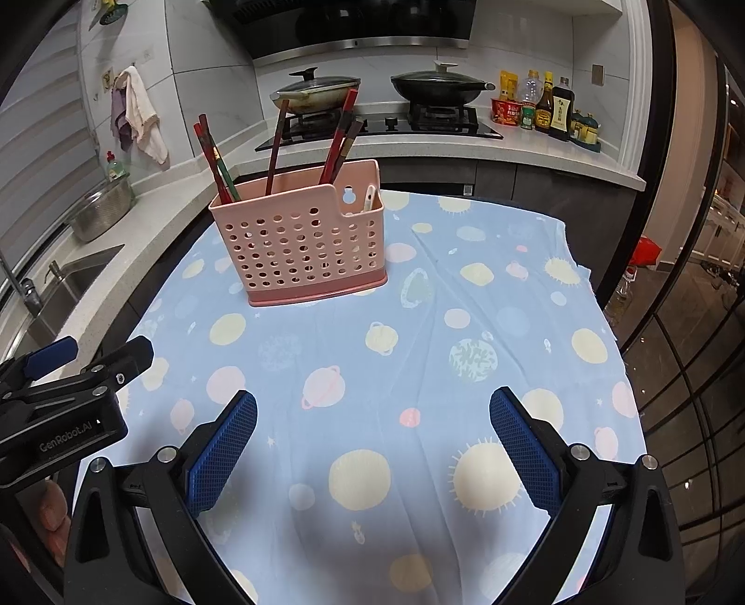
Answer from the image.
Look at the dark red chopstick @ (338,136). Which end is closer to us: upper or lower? the upper end
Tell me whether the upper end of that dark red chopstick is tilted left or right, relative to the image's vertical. right
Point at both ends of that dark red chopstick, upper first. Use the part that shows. (356,88) and (323,185)
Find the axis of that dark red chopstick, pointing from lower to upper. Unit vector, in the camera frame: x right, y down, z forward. [0.33, -0.62, -0.71]
